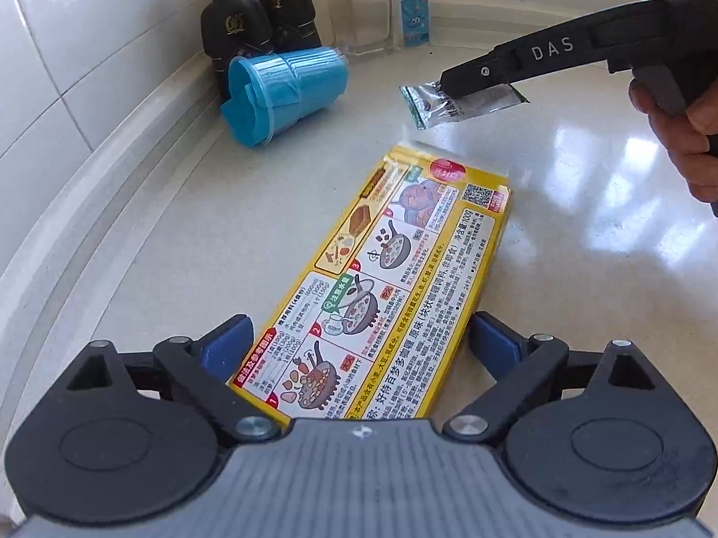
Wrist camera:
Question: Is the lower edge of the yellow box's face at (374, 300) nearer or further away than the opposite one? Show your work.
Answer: Normal (right, down, forward): [-0.10, -0.50, -0.86]
Result: nearer

